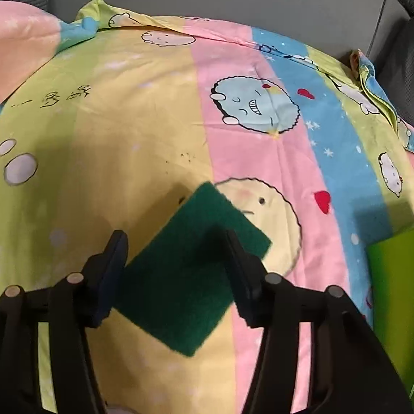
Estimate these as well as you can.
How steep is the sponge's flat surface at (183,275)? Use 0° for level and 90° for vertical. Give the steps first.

Normal (right, down, forward): [0.23, -0.37, -0.90]
Up: [0.23, -0.36, -0.91]
Result: 1 degree.

